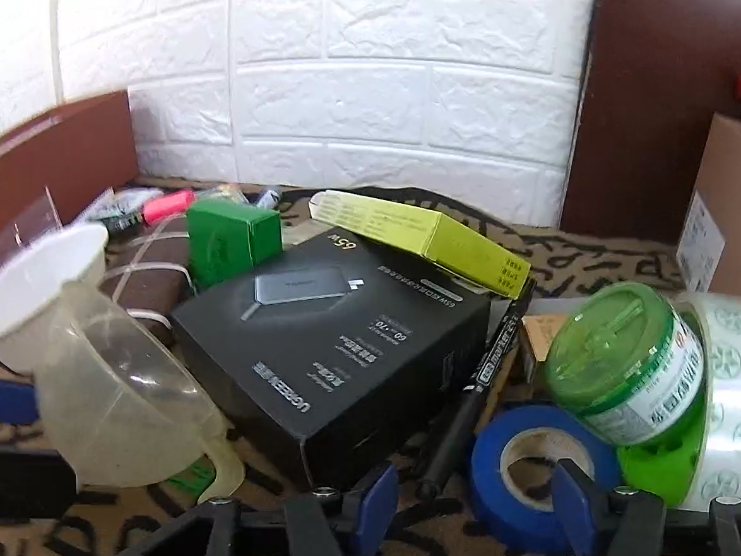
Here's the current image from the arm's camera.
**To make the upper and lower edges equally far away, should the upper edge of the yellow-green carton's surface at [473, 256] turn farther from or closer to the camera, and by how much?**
Turn it closer to the camera by 5 deg

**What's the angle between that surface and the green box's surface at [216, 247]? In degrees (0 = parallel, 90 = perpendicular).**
74 deg

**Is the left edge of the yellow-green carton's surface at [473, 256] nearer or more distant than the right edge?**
Nearer

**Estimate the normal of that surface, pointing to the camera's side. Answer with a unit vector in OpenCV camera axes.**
(0.53, -0.05, -0.84)

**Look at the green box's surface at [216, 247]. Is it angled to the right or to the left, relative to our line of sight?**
Left

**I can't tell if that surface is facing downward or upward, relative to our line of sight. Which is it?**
Down

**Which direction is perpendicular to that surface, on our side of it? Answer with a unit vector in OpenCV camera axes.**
(-0.62, 0.26, -0.74)

